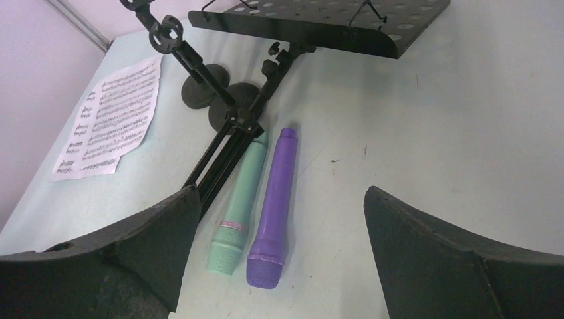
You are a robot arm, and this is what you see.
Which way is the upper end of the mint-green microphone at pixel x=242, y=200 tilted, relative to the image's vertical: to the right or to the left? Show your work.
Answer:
Ends: upper x=262, y=131; lower x=221, y=274
Result: Right.
